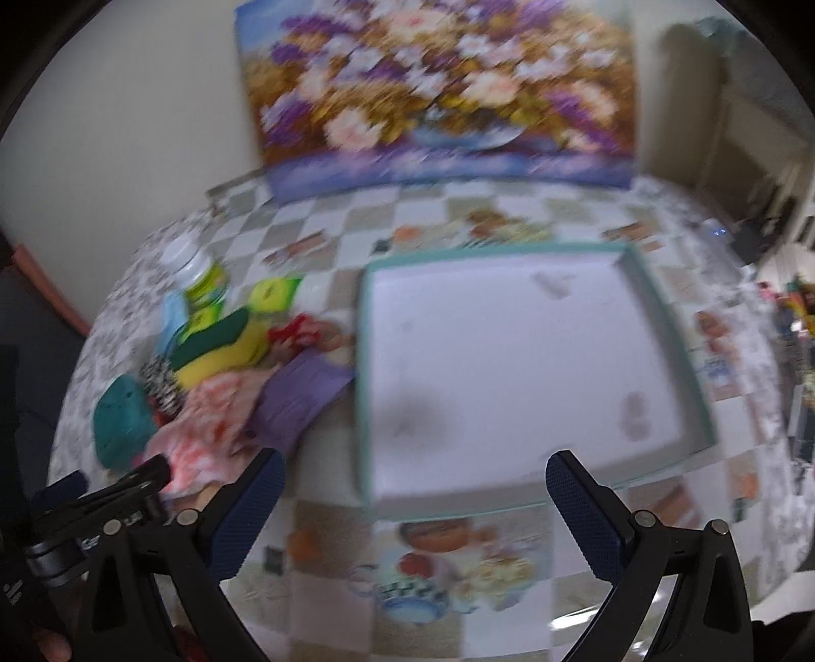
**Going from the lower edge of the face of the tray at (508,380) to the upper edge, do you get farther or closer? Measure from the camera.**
Farther.

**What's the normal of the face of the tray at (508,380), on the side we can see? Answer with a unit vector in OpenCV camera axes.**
(-0.14, -0.55, -0.82)

